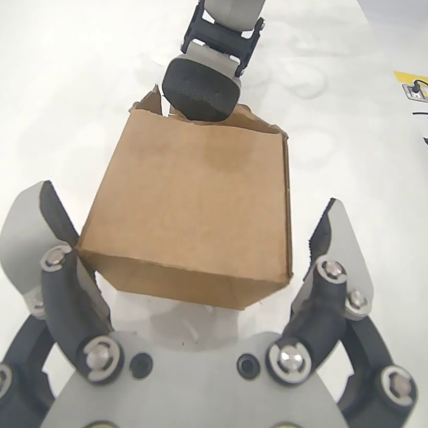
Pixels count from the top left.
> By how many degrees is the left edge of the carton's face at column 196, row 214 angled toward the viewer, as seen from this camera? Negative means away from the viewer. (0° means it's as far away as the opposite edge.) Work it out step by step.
Normal (right, down, forward): x=0.11, y=-0.45, z=-0.89
Result: 3
